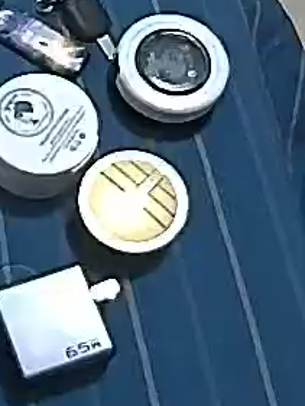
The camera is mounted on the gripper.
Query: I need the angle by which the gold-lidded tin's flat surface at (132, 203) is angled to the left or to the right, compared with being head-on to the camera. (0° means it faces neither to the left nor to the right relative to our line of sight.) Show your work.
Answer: Normal (right, down, forward): (0.22, -0.37, -0.90)
Result: to the right by 12 degrees
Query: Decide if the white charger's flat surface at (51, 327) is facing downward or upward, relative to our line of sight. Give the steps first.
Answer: Normal (right, down, forward): (0.20, -0.38, -0.90)
Result: upward
